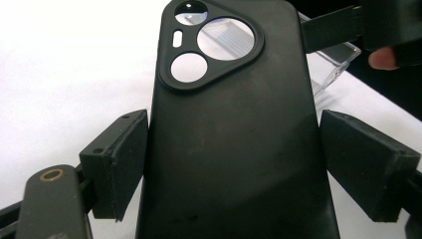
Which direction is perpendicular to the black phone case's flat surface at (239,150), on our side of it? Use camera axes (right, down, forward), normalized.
(-0.03, -0.29, -0.96)
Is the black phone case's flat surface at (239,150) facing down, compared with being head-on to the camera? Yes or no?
No.
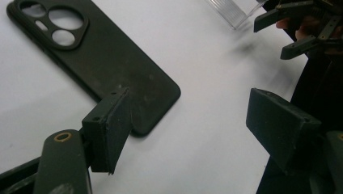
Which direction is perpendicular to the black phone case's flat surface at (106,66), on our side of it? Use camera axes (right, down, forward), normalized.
(0.47, -0.40, -0.79)
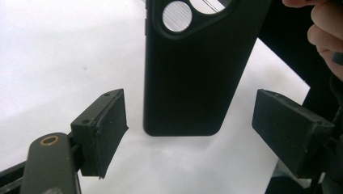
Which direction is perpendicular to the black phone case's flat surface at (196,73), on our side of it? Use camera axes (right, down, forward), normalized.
(0.12, 0.61, -0.79)
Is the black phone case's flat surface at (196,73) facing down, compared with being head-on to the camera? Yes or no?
Yes.
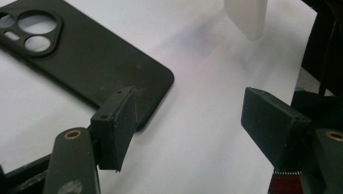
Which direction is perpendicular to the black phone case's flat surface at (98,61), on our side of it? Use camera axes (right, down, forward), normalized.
(0.33, -0.43, -0.84)
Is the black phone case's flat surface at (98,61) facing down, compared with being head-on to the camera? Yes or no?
No.
